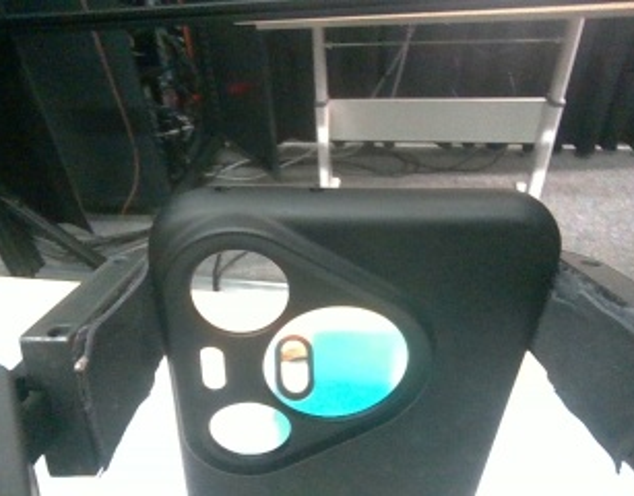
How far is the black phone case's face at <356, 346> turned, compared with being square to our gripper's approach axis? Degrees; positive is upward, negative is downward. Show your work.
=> Normal (right, down, forward): x=0.07, y=0.34, z=-0.94
Fingers: x=-0.04, y=-0.31, z=0.95
Result: -2
